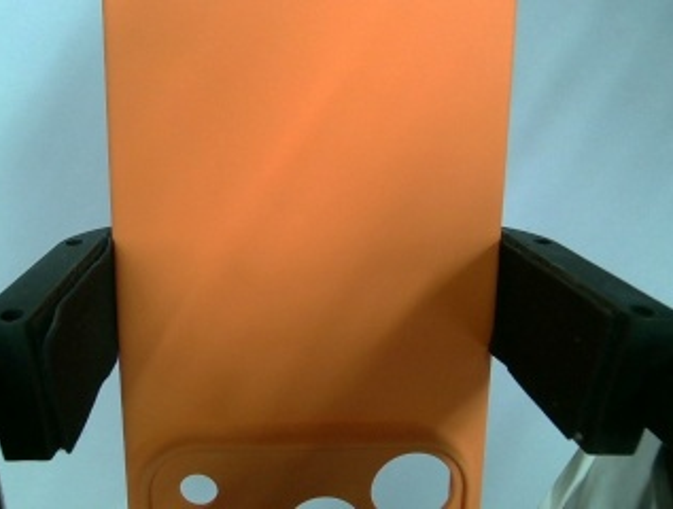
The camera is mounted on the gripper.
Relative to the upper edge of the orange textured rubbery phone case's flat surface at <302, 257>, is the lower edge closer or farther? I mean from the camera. farther
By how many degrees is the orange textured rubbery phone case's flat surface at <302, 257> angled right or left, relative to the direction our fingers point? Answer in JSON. {"direction": "right", "degrees": 2}
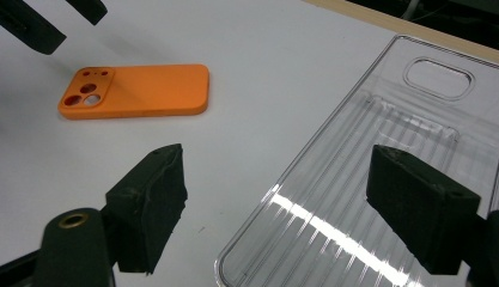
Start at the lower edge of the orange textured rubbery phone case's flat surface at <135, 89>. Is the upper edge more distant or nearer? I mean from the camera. more distant
